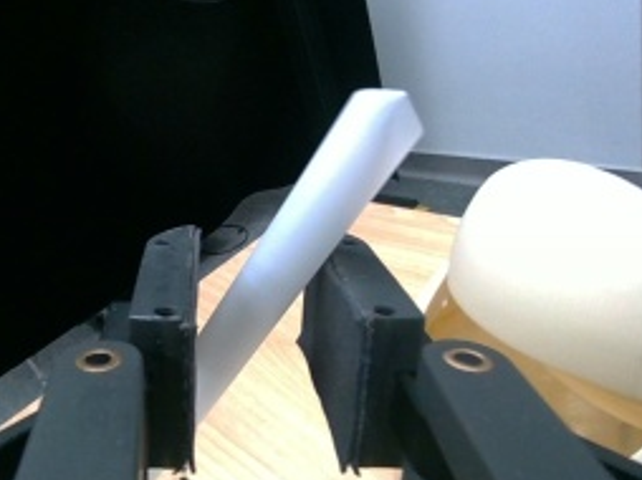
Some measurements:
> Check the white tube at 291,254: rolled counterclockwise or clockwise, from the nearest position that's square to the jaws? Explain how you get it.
Ends: lower 183,409; upper 403,92
Axis, upper to lower (right, down, forward): x=-0.56, y=0.81, z=0.16
Fingers: x=-0.20, y=-0.30, z=0.93
Result: Clockwise
